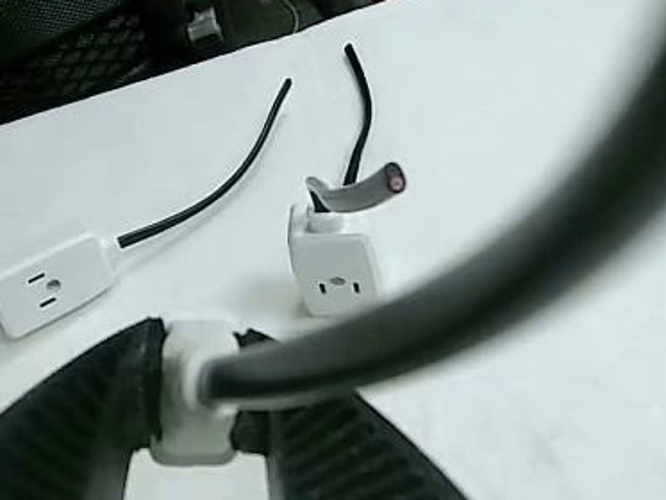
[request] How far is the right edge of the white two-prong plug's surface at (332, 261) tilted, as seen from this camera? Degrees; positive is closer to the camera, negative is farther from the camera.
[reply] 9
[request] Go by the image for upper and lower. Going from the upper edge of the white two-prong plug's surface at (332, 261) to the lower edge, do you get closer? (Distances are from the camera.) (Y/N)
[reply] N
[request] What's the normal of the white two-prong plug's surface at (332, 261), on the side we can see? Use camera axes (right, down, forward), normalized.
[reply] x=-0.10, y=0.75, z=-0.65
